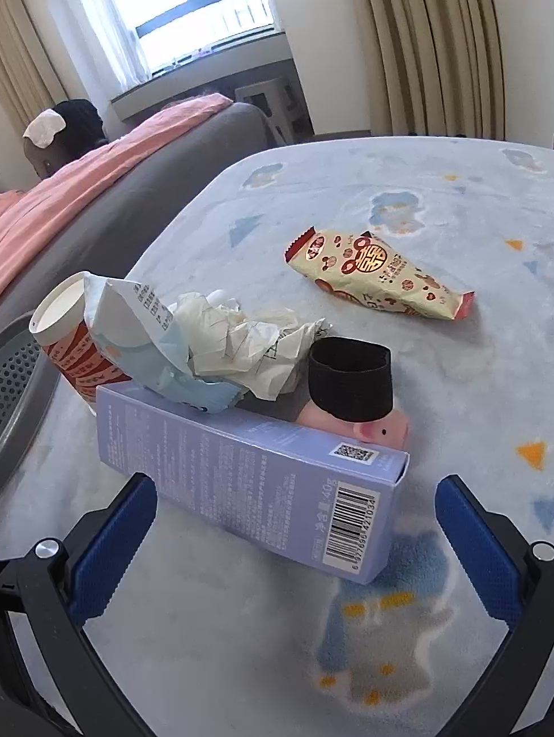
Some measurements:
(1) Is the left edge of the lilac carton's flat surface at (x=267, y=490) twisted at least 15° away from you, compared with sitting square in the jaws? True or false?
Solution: True
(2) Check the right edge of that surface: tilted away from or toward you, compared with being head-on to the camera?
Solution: Toward
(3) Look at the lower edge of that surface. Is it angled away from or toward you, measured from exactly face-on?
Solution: Away
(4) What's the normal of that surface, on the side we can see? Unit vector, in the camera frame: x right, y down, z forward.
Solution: x=-0.48, y=0.09, z=-0.87
